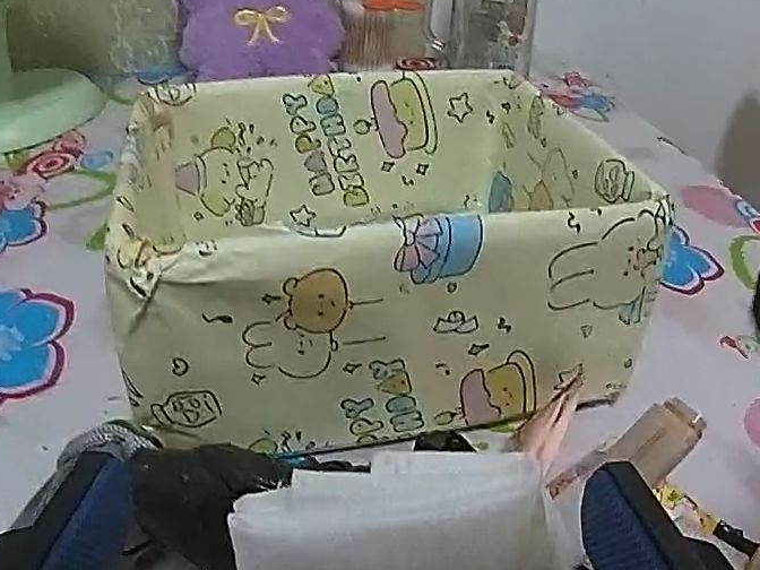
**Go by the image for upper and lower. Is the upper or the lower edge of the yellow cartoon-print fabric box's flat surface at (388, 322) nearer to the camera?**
the upper edge

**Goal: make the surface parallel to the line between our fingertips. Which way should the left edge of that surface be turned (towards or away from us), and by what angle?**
turn it away from us by 14°

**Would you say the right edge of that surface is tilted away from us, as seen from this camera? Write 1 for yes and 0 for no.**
1

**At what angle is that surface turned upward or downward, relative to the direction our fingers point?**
downward by 21°

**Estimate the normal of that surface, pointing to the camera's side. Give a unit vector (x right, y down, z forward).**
x=0.27, y=0.58, z=-0.76

